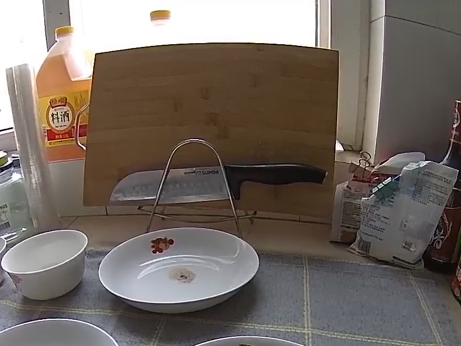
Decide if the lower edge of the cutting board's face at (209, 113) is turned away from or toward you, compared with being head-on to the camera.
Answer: toward me
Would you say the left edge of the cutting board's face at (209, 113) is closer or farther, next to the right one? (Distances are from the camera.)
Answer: farther
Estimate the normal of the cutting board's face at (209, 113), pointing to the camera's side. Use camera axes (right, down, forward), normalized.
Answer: (-0.14, -0.12, -0.98)
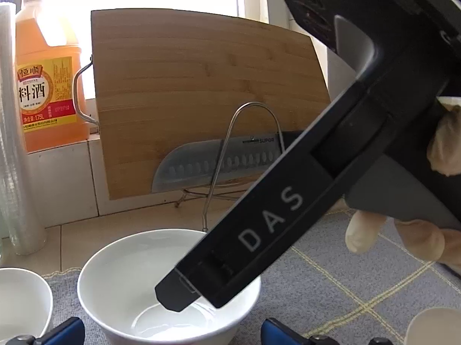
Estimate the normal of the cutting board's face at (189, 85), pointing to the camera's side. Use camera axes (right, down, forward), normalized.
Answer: (0.47, -0.14, -0.87)
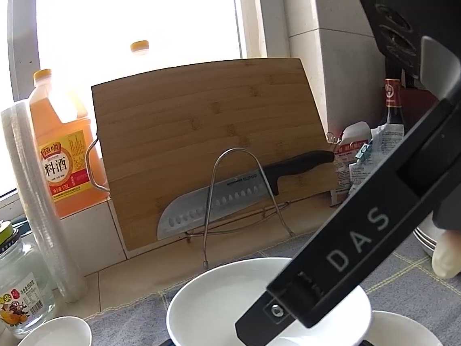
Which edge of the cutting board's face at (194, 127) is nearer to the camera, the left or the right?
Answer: the left edge
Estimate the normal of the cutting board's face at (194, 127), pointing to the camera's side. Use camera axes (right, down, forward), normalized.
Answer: (0.29, -0.21, -0.93)
